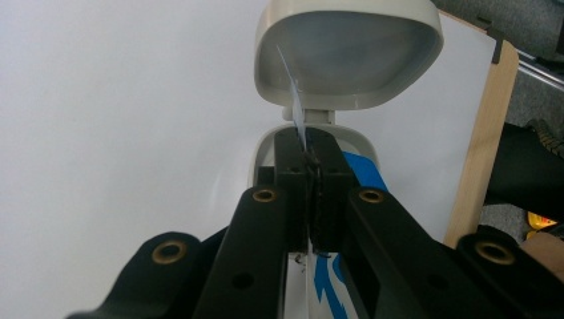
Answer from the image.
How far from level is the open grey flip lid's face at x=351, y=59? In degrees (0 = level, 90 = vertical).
87 degrees

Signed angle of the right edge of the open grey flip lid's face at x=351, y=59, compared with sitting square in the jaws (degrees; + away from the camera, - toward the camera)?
0

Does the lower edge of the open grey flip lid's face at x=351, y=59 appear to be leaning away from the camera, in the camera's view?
yes

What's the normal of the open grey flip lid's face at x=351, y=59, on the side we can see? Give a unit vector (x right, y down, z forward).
(-0.01, 0.97, -0.25)

